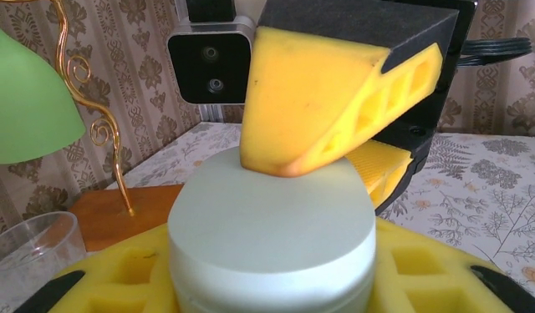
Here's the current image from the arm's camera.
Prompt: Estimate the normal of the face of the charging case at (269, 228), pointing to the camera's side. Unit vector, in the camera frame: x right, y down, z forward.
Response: x=-0.02, y=-0.87, z=-0.50

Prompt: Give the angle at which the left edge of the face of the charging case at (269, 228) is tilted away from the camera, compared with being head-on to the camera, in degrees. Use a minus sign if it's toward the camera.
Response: 2

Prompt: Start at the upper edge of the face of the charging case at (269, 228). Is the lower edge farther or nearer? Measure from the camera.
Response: Nearer

